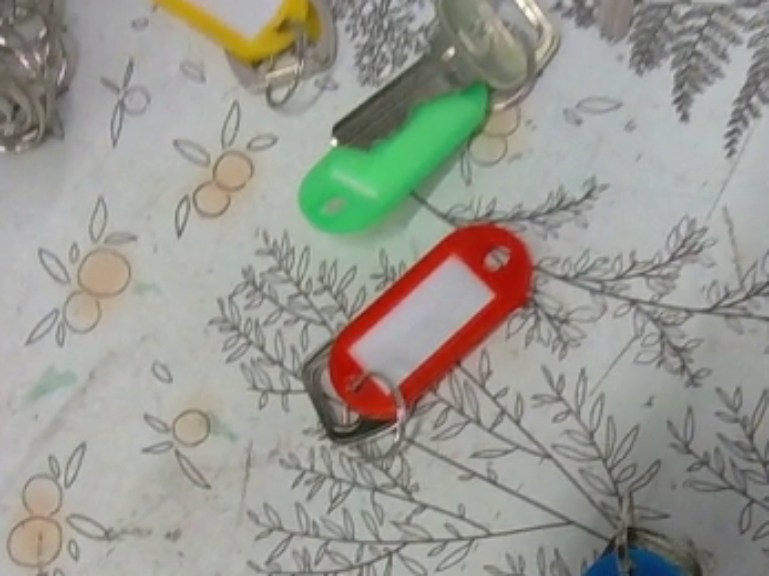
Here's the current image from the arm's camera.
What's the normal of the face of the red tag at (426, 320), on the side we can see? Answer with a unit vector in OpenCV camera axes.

[-0.37, -0.41, -0.83]

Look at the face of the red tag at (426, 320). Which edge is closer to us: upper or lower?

lower

